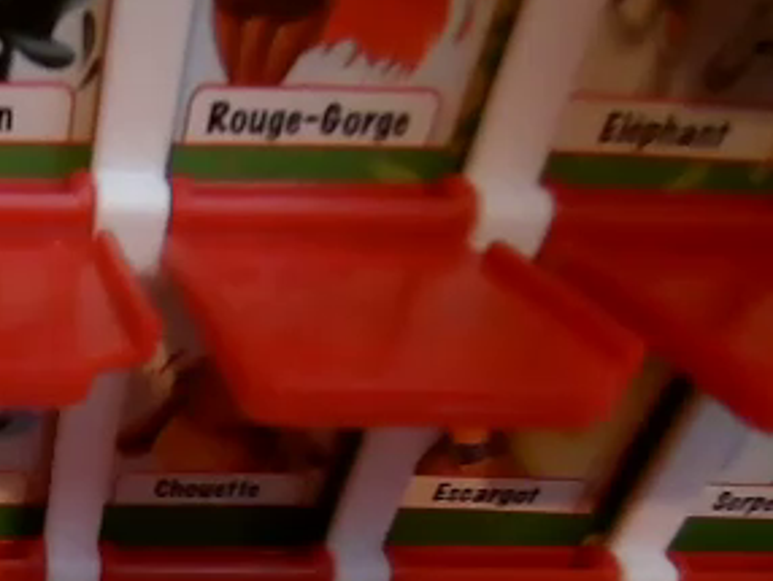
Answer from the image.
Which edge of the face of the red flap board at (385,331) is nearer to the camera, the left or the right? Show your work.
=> Normal (right, down, forward): (0.23, -0.93, -0.29)
Result: the left edge
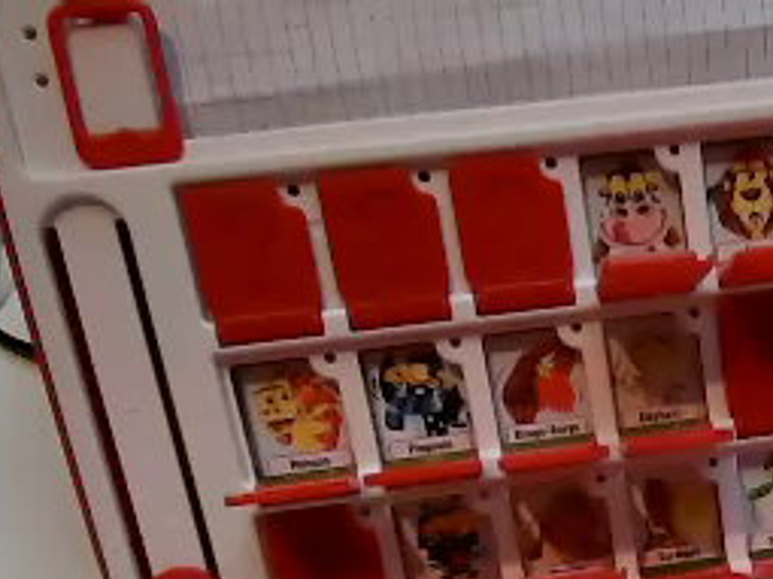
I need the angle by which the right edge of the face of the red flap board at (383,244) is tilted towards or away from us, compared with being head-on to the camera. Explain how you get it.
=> Normal (right, down, forward): (-0.12, -0.12, -0.99)
Result: towards us by 7 degrees
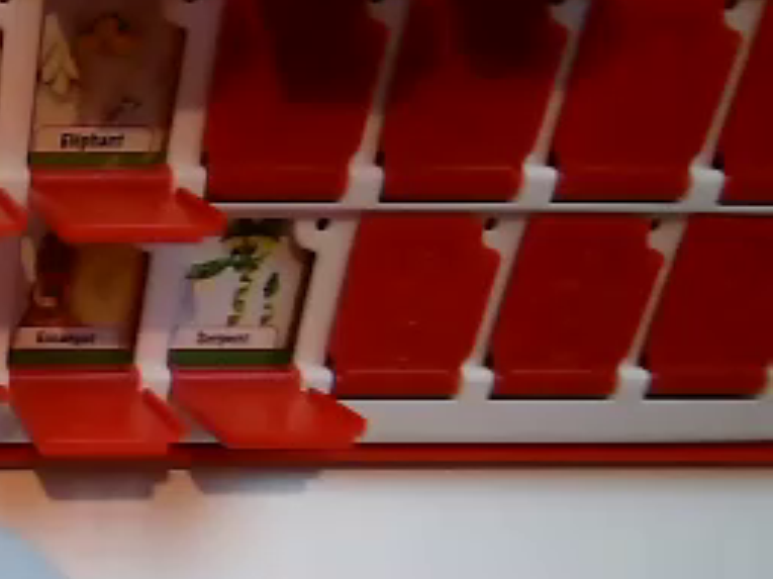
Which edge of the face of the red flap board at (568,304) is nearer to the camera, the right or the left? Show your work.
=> Normal (right, down, forward): (0.43, 0.33, -0.84)
Result: the left edge
